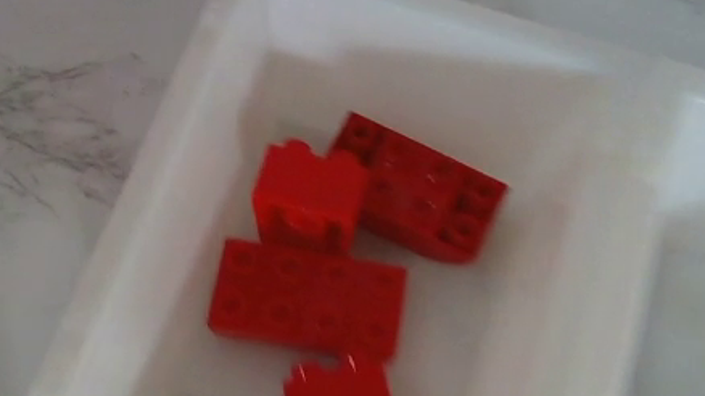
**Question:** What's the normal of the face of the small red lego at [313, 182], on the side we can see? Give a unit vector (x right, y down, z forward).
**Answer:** x=0.05, y=-0.40, z=-0.92

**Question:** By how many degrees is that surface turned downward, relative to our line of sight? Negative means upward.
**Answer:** -25

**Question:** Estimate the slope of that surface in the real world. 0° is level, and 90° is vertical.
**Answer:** 0°.

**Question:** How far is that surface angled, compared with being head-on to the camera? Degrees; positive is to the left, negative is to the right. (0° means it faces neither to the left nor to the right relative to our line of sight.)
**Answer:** 0

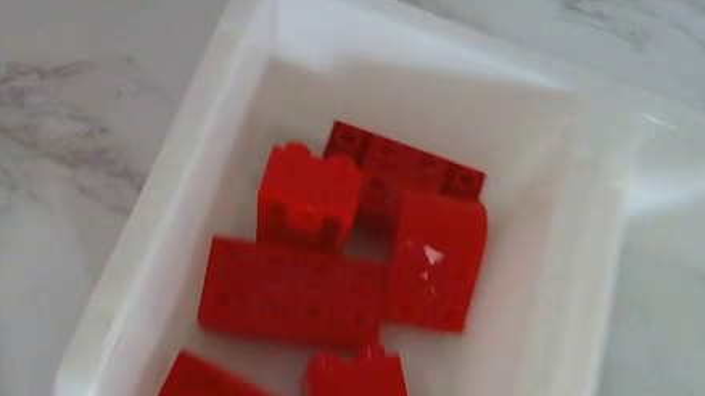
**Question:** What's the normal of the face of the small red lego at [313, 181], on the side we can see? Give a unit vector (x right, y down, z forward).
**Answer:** x=0.14, y=-0.41, z=-0.90

